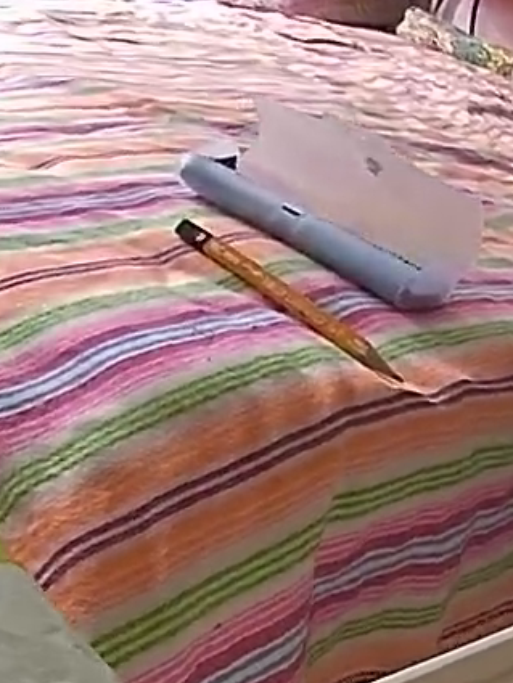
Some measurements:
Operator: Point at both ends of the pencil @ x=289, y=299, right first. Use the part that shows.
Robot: x=399, y=379 and x=176, y=225
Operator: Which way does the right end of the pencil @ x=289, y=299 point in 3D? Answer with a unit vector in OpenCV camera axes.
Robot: (0.67, 0.49, -0.56)
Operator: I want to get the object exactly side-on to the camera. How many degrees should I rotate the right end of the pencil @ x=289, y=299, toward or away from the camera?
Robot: turn it away from the camera by 35°
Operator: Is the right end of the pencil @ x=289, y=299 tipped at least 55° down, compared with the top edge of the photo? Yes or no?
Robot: no
